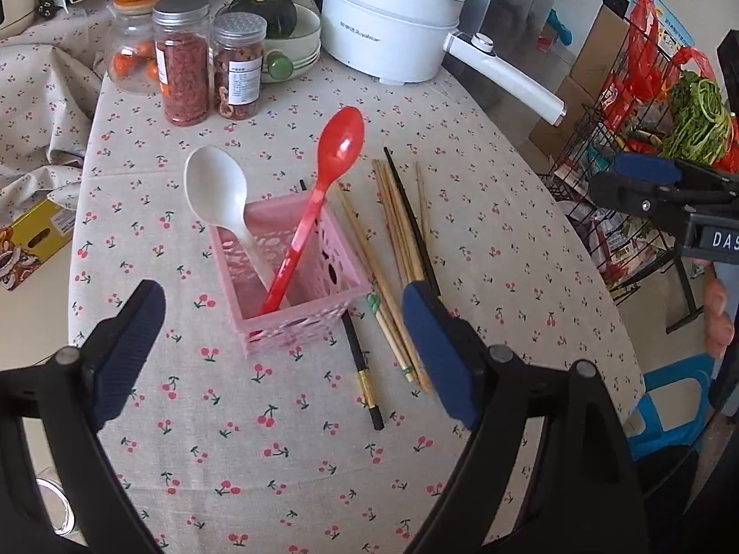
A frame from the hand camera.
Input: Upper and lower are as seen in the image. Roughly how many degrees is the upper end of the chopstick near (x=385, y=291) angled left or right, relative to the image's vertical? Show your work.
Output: Ends: upper (x=338, y=189); lower (x=428, y=394)
Result: Left by 24°.
